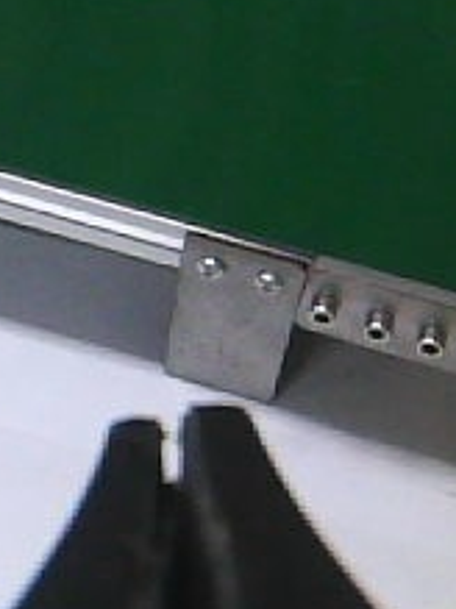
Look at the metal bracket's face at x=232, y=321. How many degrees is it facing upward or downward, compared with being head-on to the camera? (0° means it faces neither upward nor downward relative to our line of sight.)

Down by 56 deg.

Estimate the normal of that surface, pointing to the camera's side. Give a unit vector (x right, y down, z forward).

[-0.27, 0.79, -0.55]

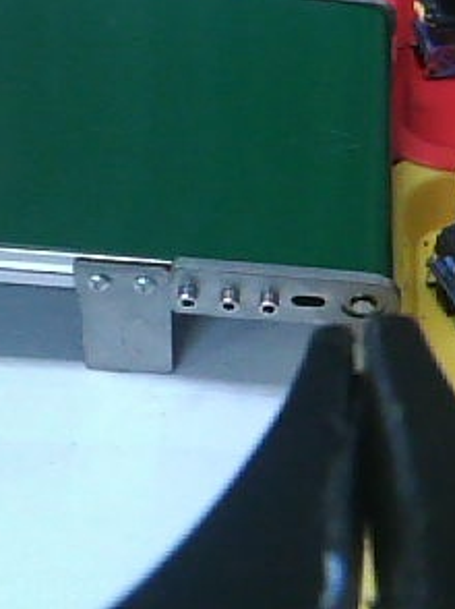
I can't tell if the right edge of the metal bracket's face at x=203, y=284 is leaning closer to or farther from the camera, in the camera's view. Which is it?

Closer.

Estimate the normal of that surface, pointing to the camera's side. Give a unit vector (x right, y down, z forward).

[-0.10, 0.82, -0.56]

